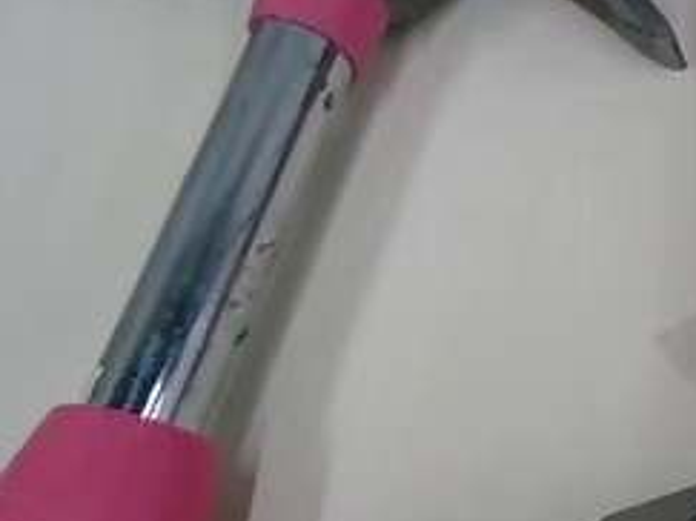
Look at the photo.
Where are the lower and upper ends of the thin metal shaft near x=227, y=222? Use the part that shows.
x=147, y=418 and x=306, y=30
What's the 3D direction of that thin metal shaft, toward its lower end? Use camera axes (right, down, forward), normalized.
[-0.32, 0.90, -0.31]
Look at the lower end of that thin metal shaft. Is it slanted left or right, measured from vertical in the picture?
Left.
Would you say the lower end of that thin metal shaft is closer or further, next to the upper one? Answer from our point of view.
Closer.
